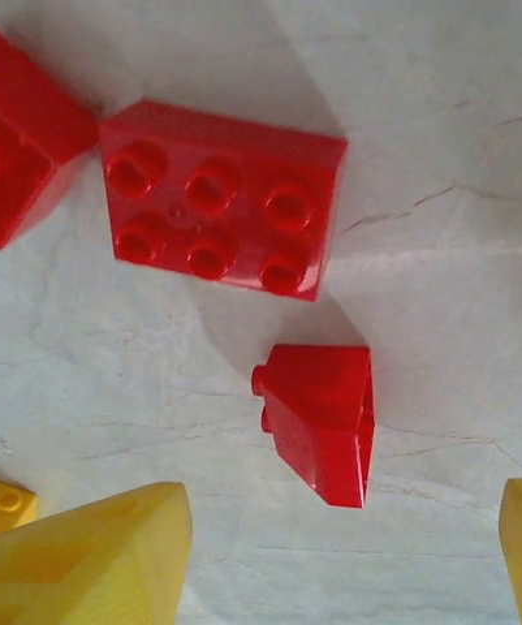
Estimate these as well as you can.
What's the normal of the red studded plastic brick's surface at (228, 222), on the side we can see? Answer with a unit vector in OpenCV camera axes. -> x=-0.26, y=0.52, z=-0.81
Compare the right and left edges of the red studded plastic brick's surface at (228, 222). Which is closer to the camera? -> the right edge
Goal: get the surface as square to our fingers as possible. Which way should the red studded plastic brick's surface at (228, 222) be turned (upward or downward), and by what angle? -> turn it 6° upward
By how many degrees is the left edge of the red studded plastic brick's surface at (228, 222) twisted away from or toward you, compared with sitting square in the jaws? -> 8° away from me
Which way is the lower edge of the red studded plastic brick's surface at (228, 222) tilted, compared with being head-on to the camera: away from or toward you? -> away from me
